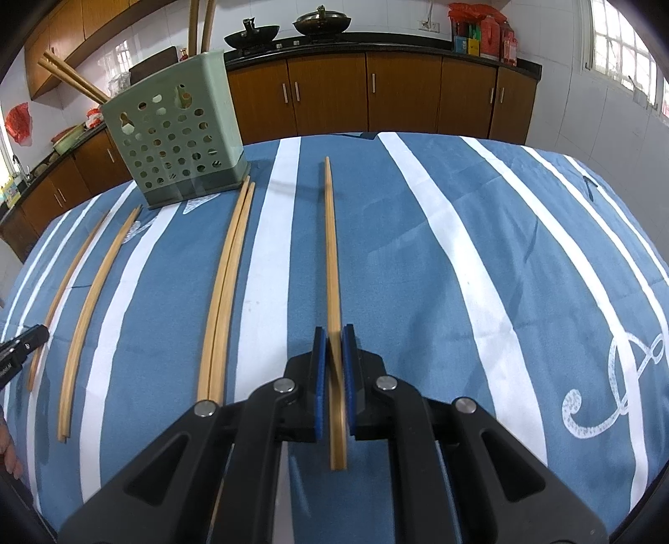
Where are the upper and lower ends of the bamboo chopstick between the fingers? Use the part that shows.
(327, 157) and (340, 470)

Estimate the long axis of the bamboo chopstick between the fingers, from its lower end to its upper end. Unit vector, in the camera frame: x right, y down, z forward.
[-0.04, -0.76, 0.64]

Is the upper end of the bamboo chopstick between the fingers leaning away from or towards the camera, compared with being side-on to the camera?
away from the camera

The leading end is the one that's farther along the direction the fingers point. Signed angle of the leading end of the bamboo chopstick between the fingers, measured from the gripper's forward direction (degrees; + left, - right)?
2

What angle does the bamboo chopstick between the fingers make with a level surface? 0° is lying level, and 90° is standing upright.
0°

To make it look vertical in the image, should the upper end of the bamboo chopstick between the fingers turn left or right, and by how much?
turn it 2° right

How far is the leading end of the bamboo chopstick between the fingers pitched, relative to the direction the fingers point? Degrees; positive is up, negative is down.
35

